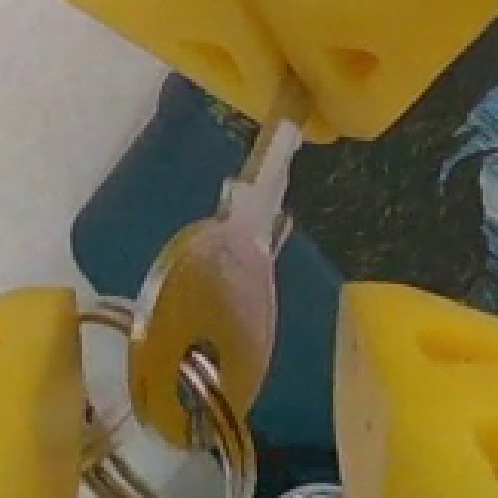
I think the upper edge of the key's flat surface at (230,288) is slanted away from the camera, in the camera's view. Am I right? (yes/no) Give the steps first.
Normal (right, down, forward): [0.74, 0.09, -0.67]
Result: No.
